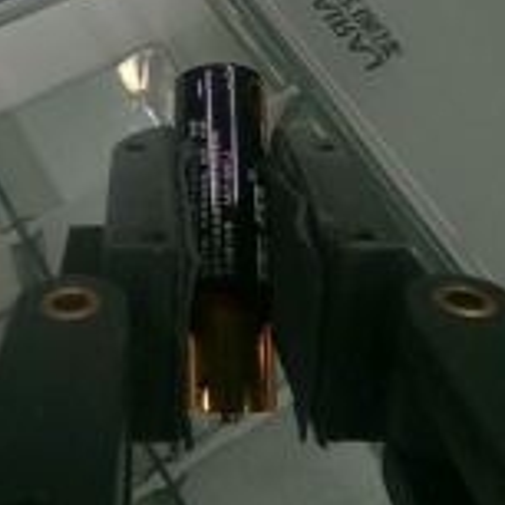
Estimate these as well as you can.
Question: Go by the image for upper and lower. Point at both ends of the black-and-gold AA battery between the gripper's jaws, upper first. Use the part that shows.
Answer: (223,64) and (238,417)

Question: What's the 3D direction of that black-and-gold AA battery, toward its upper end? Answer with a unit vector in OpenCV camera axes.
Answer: [-0.04, -0.99, 0.15]

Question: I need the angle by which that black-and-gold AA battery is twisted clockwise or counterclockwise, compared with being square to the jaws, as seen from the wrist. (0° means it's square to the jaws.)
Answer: CCW by 1°

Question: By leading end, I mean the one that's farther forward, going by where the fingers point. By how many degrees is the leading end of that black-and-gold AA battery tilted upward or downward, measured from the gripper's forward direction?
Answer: up by 54°

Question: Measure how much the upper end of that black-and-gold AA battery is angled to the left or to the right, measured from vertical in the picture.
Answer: left by 2°

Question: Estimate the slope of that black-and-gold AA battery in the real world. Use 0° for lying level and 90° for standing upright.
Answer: 9°

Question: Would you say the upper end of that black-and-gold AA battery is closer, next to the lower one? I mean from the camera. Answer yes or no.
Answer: no

